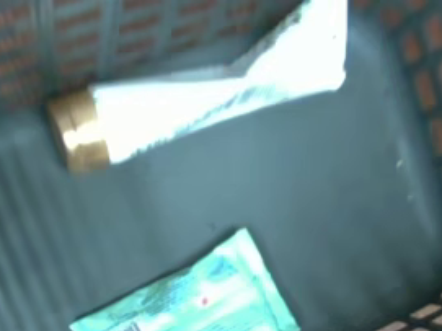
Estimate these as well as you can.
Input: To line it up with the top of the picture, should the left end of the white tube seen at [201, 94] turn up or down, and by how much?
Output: Turn it 19° up.
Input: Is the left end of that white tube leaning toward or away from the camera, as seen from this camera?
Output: Toward.
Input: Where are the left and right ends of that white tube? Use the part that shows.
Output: [59, 142] and [355, 43]
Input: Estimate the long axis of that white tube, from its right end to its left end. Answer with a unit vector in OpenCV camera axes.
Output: x=-0.88, y=0.31, z=-0.35
